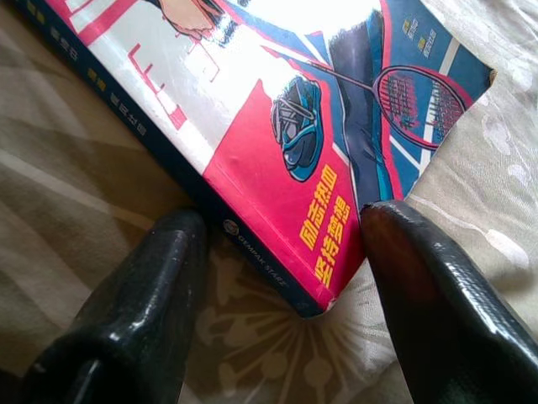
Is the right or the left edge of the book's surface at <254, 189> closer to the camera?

The left edge

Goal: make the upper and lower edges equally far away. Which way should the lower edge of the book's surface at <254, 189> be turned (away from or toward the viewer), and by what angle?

Turn it 21 degrees away from the viewer

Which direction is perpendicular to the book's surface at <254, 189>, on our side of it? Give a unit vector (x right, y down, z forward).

x=0.47, y=-0.29, z=-0.84

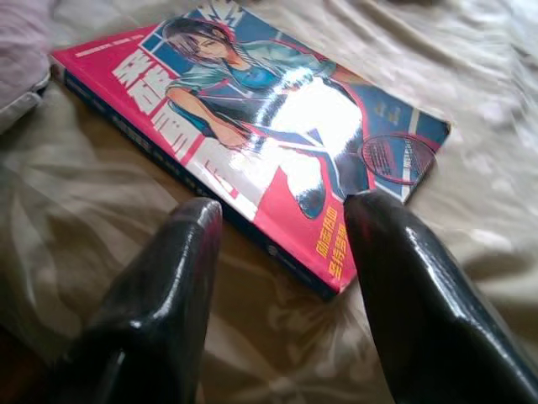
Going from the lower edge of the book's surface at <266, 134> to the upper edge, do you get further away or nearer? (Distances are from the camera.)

Further away

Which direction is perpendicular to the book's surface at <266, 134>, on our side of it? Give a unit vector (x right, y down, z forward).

x=0.20, y=-0.56, z=-0.81

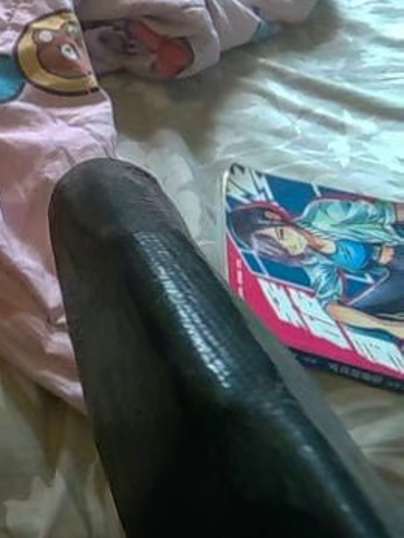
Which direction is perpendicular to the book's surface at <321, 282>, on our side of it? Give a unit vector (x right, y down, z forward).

x=0.36, y=-0.55, z=-0.75

